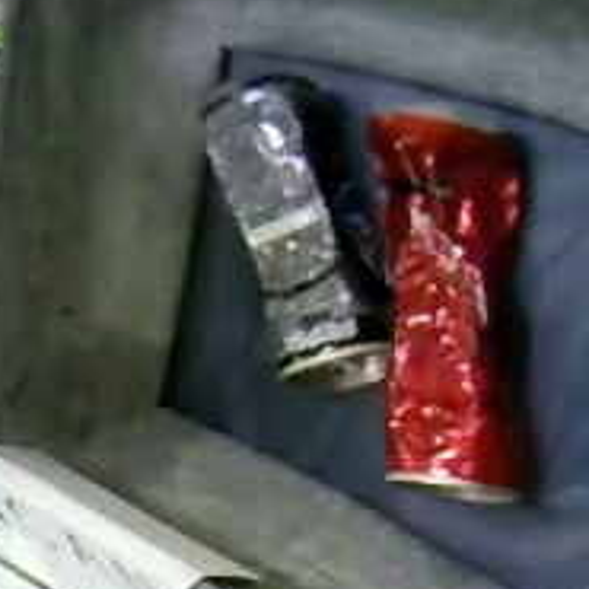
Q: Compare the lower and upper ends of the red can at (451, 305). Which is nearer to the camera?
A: lower
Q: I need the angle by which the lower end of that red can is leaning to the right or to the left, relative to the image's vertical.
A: 2° right
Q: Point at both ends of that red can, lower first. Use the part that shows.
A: (449, 498) and (437, 113)
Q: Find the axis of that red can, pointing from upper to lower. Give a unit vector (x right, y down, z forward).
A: x=-0.04, y=0.97, z=-0.23
